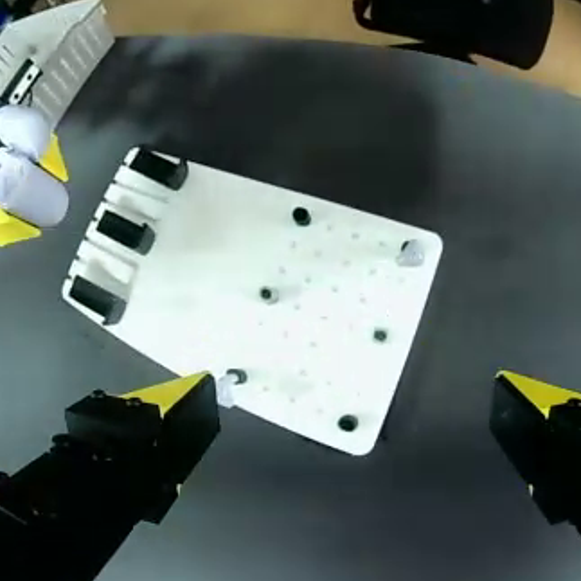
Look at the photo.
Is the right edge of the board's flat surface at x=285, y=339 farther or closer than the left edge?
Closer
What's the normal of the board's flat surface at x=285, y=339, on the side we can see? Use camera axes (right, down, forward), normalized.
(-0.24, -0.21, -0.95)
